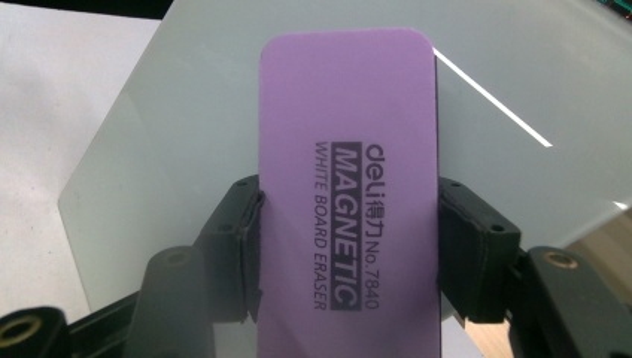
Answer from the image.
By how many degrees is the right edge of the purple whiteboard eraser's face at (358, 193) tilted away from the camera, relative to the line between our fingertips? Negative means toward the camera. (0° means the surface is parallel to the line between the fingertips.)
-6

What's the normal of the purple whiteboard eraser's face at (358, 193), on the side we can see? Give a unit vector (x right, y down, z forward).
x=-0.10, y=-0.03, z=-0.99

